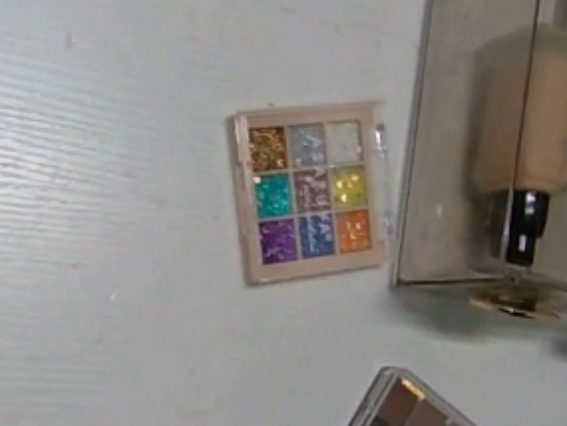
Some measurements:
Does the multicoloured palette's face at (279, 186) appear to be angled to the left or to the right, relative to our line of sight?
right
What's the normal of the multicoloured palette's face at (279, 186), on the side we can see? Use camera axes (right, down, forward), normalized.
(0.53, -0.11, -0.84)
